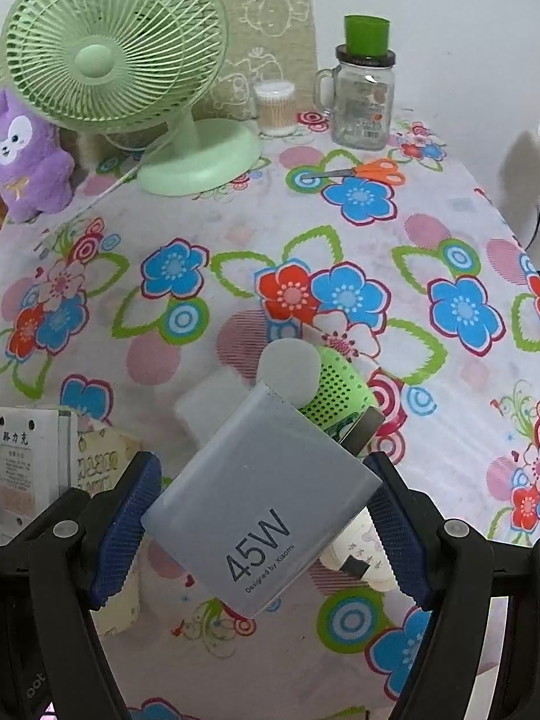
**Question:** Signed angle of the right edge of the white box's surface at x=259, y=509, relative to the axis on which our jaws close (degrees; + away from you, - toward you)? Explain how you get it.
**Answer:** Normal (right, down, forward): [-0.07, -0.24, -0.97]
Line between the fingertips: [1.00, 0.00, 0.03]
Result: -6

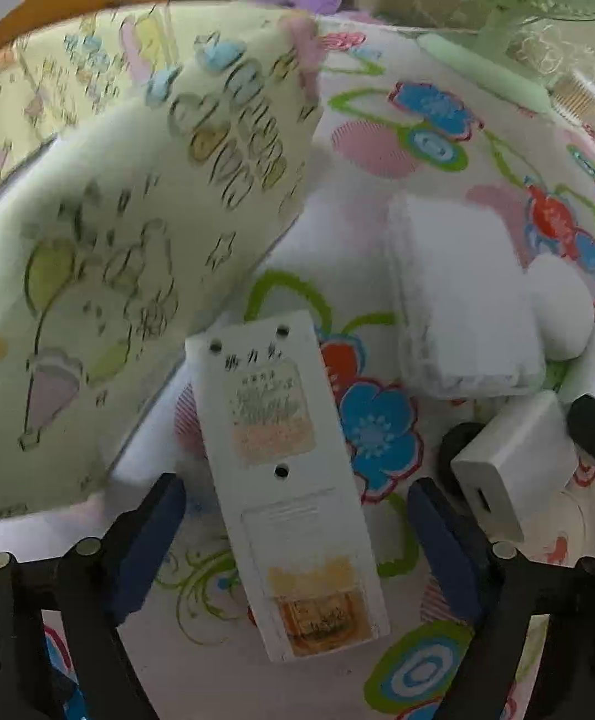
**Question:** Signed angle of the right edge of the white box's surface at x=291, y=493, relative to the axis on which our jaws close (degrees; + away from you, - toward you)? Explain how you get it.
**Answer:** Normal (right, down, forward): [0.07, -0.27, -0.96]
Line between the fingertips: [1.00, 0.01, 0.02]
Result: 3

